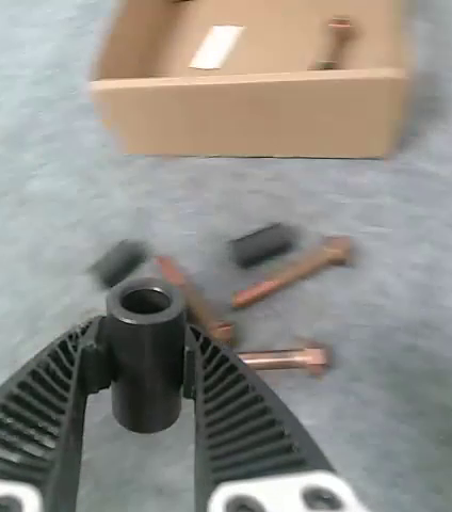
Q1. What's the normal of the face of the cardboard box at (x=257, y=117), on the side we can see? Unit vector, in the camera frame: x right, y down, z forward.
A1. x=-0.18, y=0.88, z=-0.44

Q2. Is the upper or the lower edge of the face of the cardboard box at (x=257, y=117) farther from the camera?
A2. lower

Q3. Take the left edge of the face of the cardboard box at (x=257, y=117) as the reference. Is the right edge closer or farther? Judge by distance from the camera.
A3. closer

